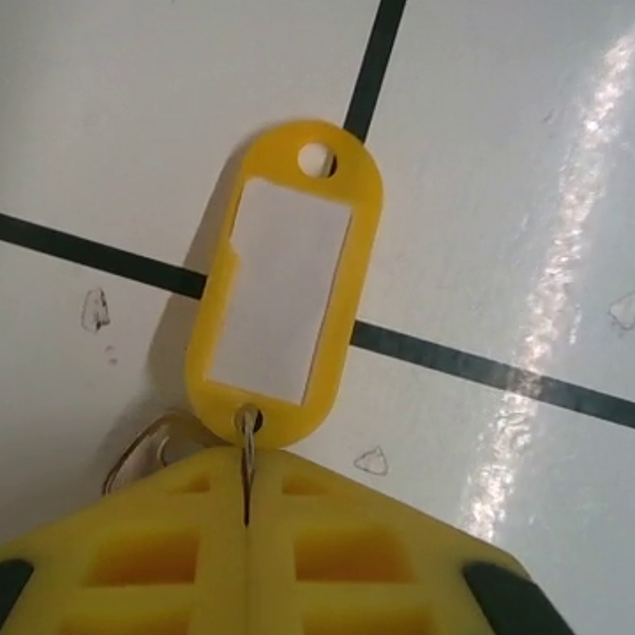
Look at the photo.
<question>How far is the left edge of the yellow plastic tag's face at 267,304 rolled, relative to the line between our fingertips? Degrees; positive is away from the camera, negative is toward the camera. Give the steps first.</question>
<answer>Normal (right, down, forward): (0.18, 0.00, -0.98)
Line between the fingertips: (0.99, -0.01, 0.10)
Result: -4</answer>
